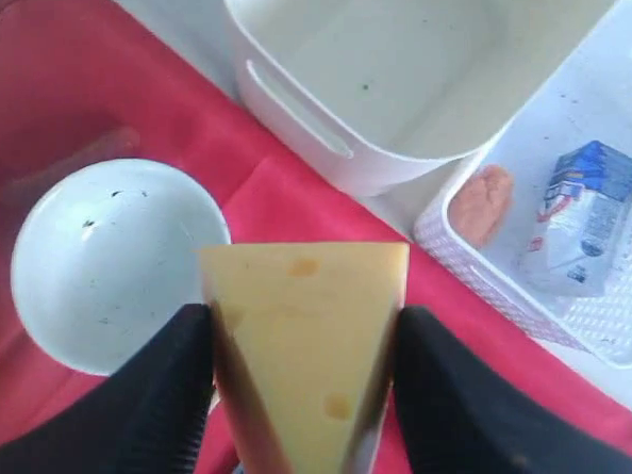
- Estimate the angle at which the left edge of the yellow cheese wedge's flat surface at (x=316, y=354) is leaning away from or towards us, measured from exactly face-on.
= 0 deg.
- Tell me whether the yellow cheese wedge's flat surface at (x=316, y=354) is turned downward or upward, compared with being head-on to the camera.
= Upward.
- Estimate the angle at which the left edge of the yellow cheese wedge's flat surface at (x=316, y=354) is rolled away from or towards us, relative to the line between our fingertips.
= 3 deg away from us.
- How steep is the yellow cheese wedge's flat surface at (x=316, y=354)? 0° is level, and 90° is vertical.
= 24 deg.
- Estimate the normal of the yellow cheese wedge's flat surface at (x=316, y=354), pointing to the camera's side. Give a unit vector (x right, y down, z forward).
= x=0.00, y=-0.52, z=-0.85
